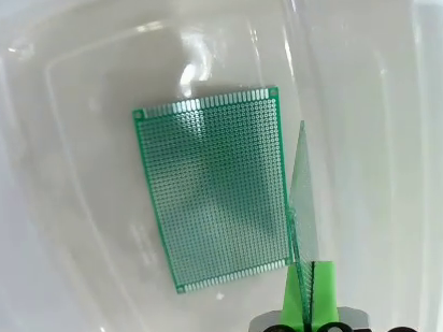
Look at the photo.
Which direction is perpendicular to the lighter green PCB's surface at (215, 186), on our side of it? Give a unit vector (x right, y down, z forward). [0.18, 0.32, -0.93]
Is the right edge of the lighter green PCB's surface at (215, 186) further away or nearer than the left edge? Further away.
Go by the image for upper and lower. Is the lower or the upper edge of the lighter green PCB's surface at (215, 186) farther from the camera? Lower.
